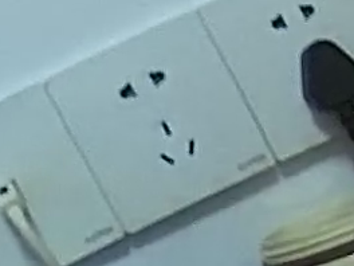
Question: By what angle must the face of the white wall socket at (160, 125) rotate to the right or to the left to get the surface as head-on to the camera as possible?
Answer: Turn it 6 degrees left.

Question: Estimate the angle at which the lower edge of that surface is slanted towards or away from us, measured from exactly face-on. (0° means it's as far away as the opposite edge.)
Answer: 3 degrees towards.

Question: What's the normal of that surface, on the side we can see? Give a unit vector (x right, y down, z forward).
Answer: (0.11, -0.04, -0.99)

